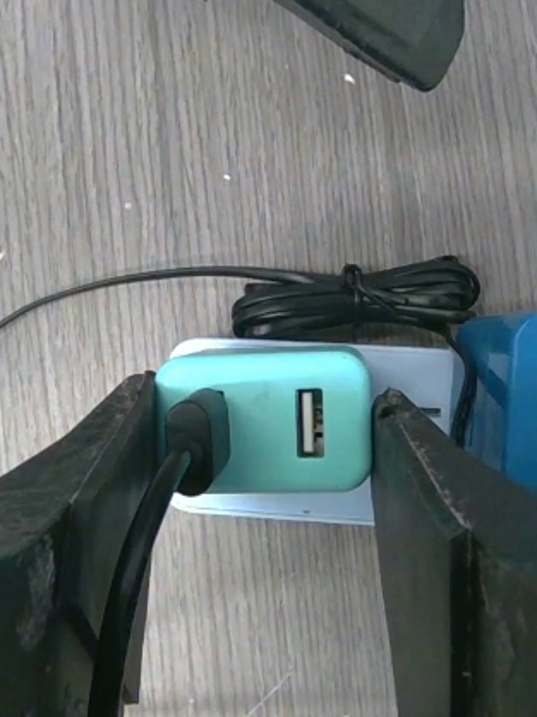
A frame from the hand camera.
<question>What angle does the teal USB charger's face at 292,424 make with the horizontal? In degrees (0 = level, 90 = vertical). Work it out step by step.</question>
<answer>Normal (right, down, forward): (-0.07, 0.00, -1.00)
Up: (-0.10, 0.00, -0.99)
Result: 2°.</answer>
